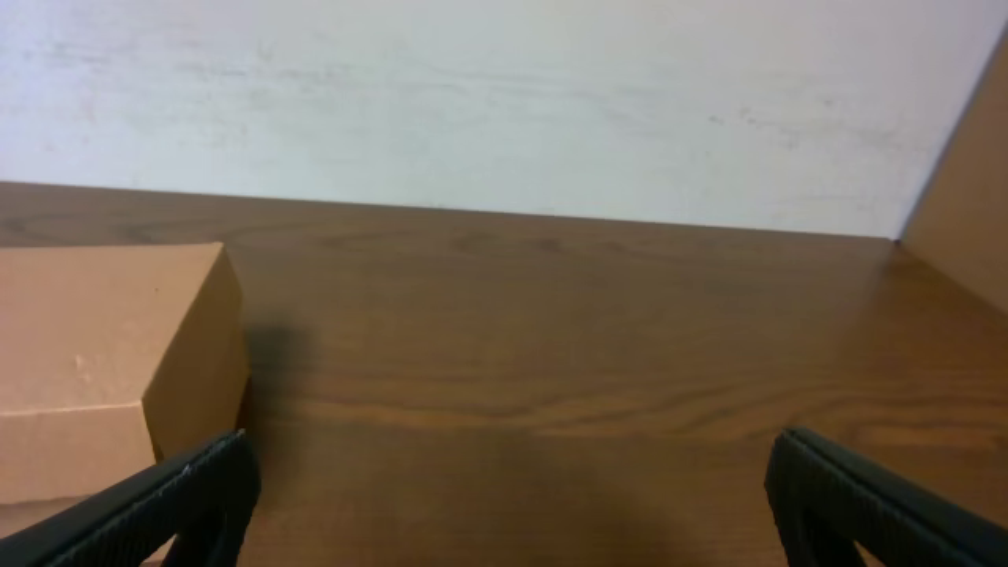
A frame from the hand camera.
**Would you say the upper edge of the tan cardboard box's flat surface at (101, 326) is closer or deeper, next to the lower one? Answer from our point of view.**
Deeper.

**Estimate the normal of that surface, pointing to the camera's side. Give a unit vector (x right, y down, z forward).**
[0.10, -0.86, -0.49]

